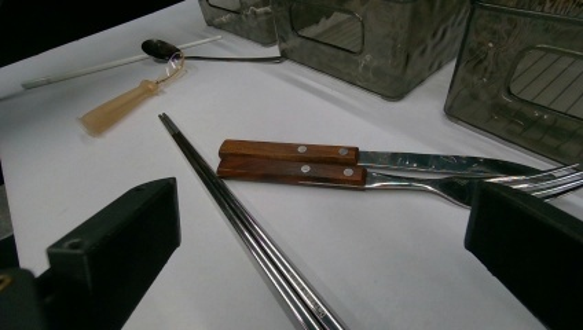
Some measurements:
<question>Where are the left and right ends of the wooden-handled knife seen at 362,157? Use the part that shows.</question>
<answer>219,146 and 541,171</answer>
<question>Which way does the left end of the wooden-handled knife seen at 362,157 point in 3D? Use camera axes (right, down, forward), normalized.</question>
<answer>x=-0.97, y=-0.08, z=0.21</answer>
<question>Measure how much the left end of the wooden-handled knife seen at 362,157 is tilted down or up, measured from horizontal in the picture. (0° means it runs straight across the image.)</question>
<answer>up by 4°</answer>
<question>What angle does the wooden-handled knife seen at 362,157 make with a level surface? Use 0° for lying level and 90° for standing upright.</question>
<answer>4°</answer>
